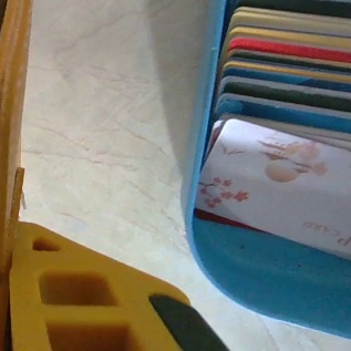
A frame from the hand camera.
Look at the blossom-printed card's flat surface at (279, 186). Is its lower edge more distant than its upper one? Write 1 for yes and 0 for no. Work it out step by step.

Normal (right, down, forward): x=-0.03, y=0.60, z=-0.80
Result: 1

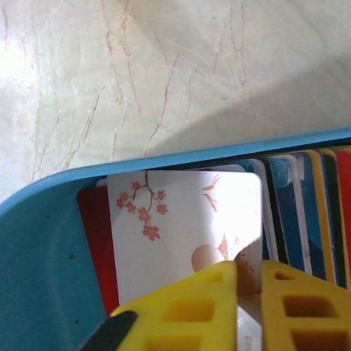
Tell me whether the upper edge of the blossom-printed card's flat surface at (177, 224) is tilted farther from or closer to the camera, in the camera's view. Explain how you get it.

Normal (right, down, forward): x=-0.45, y=0.17, z=-0.88
Result: Closer to the camera

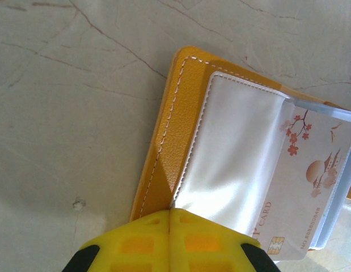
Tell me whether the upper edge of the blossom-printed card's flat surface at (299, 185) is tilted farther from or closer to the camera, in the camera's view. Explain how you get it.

Normal (right, down, forward): x=0.33, y=0.26, z=-0.91
Result: Closer to the camera

